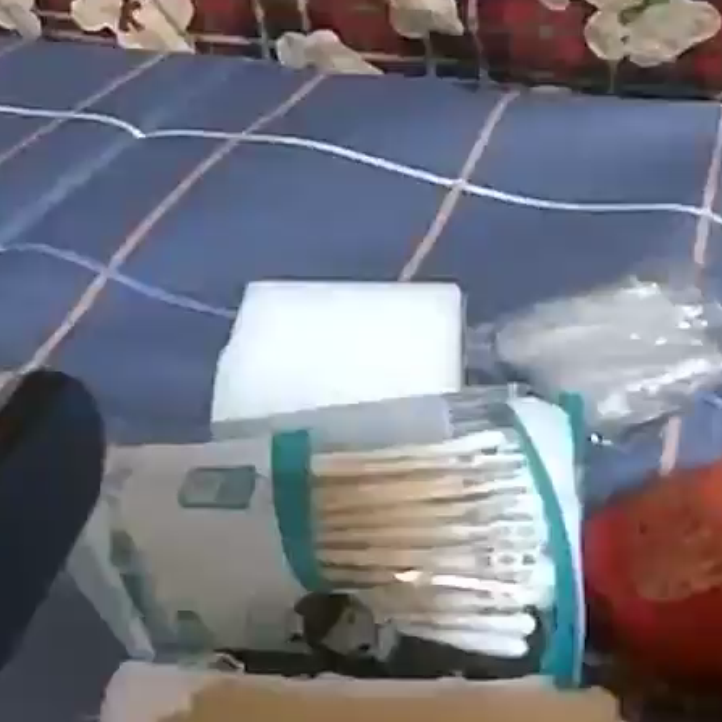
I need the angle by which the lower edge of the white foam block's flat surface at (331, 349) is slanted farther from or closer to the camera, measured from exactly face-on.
Closer by 47°.
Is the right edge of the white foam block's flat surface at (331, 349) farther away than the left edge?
Nope.
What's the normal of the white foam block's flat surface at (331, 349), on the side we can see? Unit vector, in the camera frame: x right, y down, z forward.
[-0.08, -0.72, -0.69]
